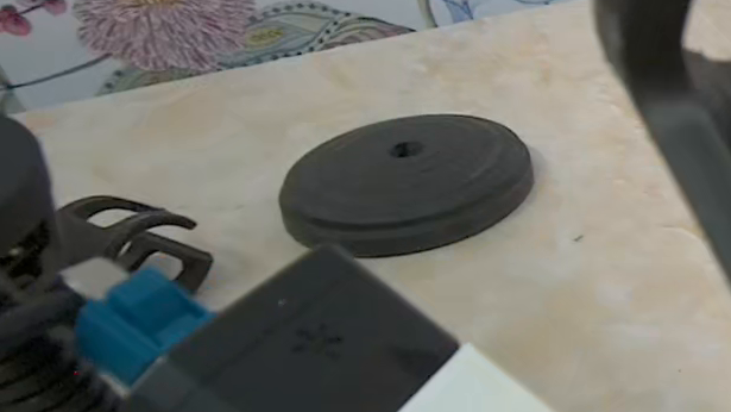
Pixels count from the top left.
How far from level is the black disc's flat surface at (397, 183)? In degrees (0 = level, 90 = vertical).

3°.

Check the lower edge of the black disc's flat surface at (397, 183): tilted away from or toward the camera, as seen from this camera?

Toward the camera.

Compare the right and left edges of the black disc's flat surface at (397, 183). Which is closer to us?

The right edge.

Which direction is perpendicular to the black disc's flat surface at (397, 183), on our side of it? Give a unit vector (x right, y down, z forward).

[-0.24, -0.83, -0.51]

